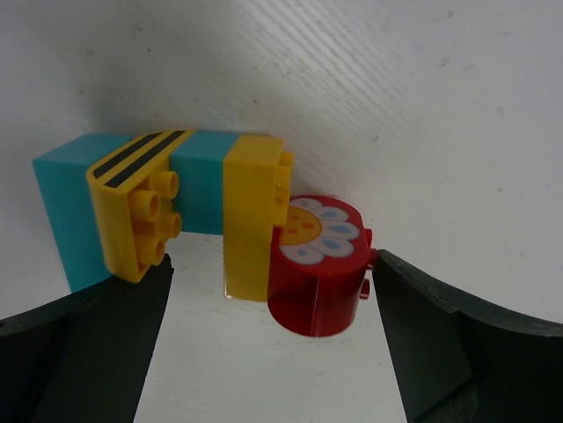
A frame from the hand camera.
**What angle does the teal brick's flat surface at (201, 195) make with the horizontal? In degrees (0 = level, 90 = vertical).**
12 deg.

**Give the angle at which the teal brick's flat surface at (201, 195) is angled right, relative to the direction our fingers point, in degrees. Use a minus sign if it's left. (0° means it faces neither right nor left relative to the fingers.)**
0

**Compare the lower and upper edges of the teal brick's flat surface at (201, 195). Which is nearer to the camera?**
The upper edge.

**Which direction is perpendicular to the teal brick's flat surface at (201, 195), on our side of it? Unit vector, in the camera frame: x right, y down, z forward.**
(-0.01, 0.45, -0.89)

